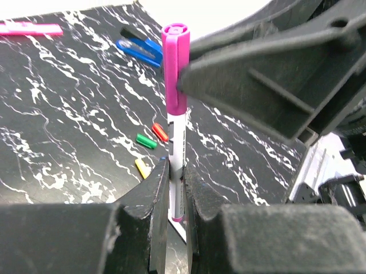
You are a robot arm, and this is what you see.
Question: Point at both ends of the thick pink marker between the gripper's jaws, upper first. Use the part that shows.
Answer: (173, 23) and (178, 221)

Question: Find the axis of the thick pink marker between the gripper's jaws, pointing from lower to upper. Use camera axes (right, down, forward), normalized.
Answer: [0.00, -0.82, -0.58]

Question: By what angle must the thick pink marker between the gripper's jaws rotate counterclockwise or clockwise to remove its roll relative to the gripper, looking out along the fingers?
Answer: Turn it 1 deg CW

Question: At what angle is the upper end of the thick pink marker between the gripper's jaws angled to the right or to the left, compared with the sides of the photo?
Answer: 1 deg left

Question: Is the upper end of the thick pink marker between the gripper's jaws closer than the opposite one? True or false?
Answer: True

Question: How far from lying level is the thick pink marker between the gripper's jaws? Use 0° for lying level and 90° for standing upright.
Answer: 62 deg

